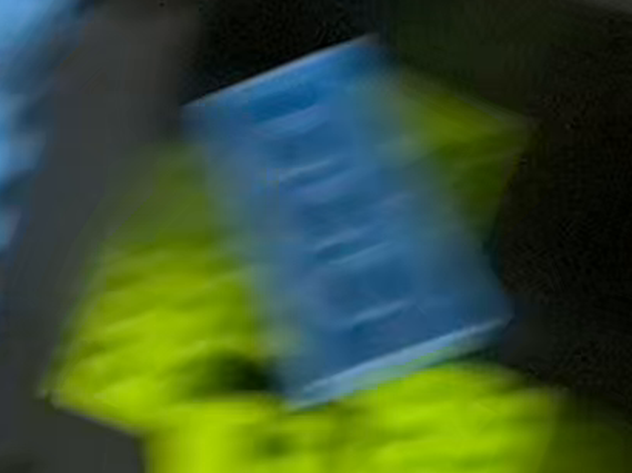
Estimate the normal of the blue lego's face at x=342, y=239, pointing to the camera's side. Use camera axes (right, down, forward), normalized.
x=-0.01, y=-0.28, z=-0.96
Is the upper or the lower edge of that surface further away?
The upper edge
